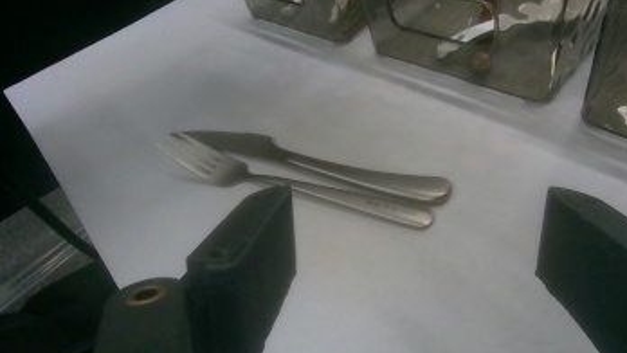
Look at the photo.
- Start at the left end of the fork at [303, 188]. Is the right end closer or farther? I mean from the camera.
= Closer.
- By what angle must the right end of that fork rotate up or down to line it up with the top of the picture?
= Turn it 14° up.
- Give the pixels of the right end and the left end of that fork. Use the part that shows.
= [433, 220] and [155, 152]
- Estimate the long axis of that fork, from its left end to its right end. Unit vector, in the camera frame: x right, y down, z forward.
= (0.81, 0.18, -0.55)
